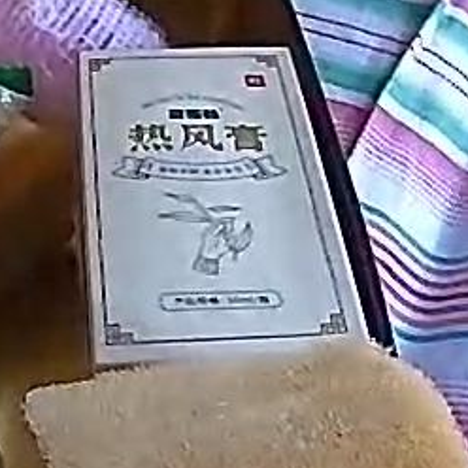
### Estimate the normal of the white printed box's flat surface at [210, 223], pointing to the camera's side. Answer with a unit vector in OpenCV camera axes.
(0.08, -0.71, -0.70)

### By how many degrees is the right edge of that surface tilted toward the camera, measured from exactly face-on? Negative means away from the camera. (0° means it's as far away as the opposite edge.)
-5

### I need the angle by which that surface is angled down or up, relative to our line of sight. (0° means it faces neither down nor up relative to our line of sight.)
46° up.

